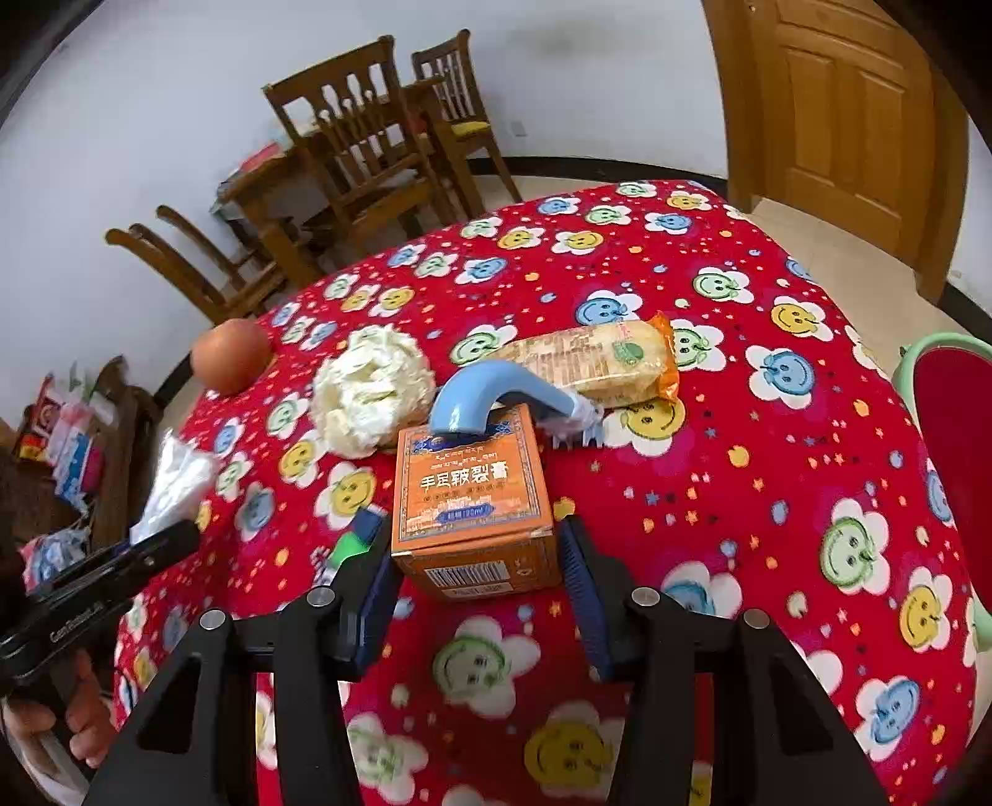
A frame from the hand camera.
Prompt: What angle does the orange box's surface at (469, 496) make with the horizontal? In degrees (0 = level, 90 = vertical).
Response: 6°.

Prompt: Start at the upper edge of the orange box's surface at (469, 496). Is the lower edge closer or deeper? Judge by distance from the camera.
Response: Closer.

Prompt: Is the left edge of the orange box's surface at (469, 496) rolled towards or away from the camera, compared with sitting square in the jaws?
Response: Away.

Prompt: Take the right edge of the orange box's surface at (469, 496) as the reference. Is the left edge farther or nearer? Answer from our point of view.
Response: Farther.

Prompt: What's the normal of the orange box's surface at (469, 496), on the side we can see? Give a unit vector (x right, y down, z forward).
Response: (-0.22, -0.67, -0.71)

